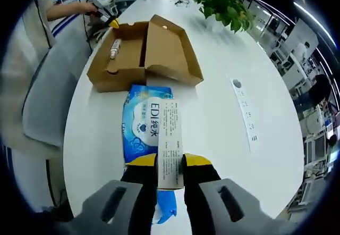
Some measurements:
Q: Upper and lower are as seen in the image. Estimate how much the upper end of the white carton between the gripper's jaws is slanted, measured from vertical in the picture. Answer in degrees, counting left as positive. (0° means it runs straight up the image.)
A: -1
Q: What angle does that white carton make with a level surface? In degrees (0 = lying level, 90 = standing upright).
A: 15 degrees
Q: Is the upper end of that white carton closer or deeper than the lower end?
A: deeper
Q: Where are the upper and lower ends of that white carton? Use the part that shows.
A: 170,99 and 169,189
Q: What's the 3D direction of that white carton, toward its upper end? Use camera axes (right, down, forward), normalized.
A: x=0.01, y=-0.82, z=0.57
